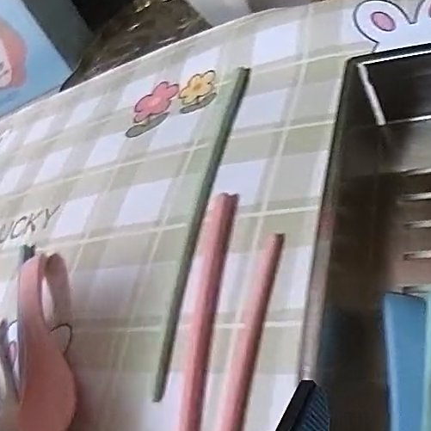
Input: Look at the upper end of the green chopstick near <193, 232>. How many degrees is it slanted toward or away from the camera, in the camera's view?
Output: 38° away
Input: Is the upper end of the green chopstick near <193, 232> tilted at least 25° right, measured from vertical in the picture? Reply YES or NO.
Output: NO
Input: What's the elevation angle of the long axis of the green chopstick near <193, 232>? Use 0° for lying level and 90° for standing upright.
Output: 0°
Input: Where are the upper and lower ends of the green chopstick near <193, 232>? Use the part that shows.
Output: <245, 67> and <158, 401>
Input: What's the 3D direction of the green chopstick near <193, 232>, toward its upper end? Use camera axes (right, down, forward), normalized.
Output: [0.20, -0.78, 0.59]
